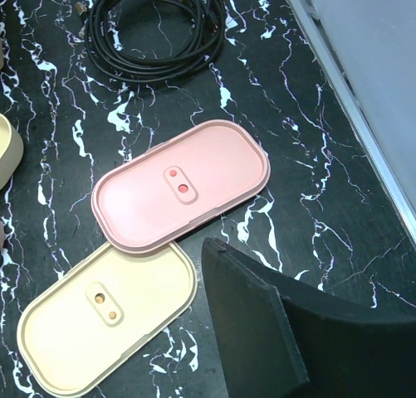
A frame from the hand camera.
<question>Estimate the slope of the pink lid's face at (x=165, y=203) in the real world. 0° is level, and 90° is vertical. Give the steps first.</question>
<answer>Normal (right, down, forward): (0.04, -0.39, -0.92)
Up: (0.04, -0.35, -0.94)
Result: 2 deg</answer>
